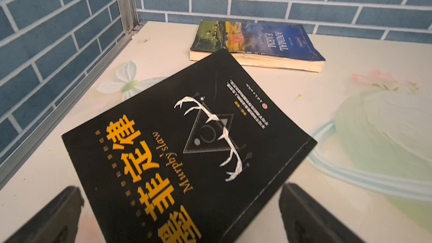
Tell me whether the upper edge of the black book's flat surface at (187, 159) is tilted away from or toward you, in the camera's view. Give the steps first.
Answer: Normal (right, down, forward): x=0.34, y=-0.40, z=-0.85
Result: away from me
